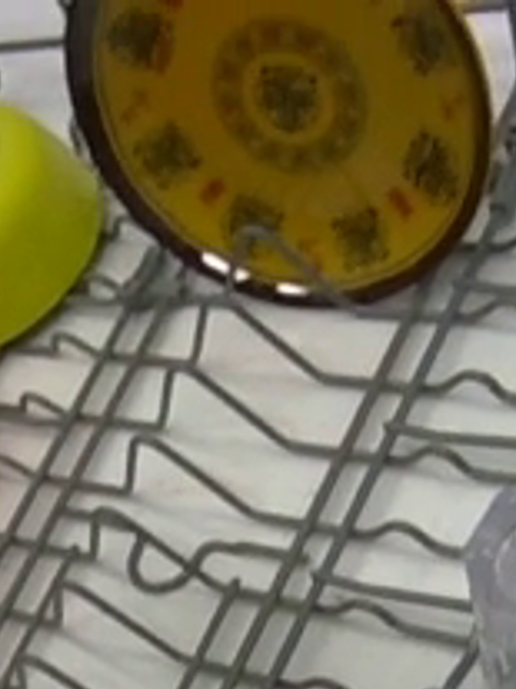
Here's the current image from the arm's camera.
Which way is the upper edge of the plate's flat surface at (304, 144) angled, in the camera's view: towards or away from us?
towards
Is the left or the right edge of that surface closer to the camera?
right
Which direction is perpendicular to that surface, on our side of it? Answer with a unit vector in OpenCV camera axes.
[-0.45, 0.62, -0.64]
